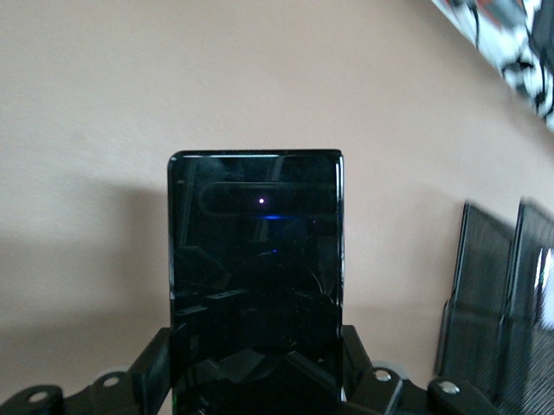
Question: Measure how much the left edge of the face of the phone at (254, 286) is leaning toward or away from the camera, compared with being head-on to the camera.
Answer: 4° away from the camera

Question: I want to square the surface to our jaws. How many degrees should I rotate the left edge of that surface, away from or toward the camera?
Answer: turn it 1° away from the camera

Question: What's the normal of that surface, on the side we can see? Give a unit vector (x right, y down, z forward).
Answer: [0.00, 0.01, -1.00]

